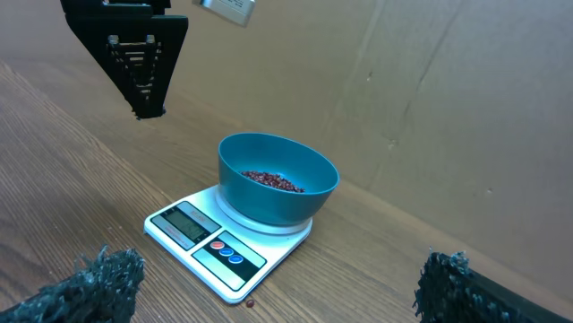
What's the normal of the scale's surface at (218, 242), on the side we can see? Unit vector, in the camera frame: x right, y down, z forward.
x=0.23, y=-0.85, z=-0.48
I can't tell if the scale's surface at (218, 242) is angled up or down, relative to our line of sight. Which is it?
Up.
